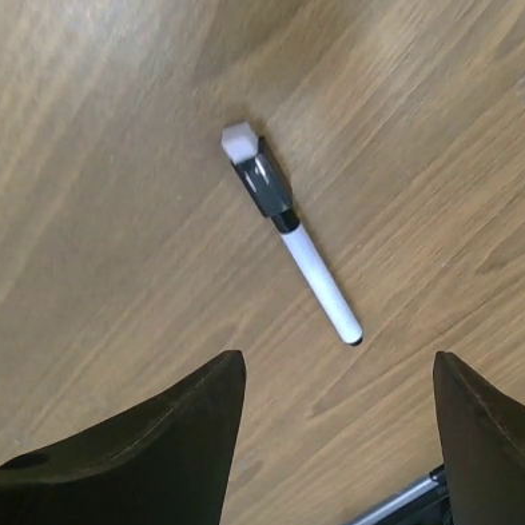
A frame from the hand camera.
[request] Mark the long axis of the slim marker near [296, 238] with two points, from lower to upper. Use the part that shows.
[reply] [356, 345] and [232, 124]
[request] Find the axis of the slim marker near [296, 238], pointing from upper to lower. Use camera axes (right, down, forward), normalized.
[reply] [0.43, 0.67, 0.60]
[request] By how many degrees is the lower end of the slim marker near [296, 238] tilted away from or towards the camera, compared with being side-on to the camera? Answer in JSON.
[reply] {"direction": "away", "degrees": 39}
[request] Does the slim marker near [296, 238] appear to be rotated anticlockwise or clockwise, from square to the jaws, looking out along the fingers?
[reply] anticlockwise
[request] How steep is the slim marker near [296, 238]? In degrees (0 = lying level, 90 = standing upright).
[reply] 3°
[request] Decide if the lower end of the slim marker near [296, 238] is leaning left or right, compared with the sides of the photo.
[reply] right
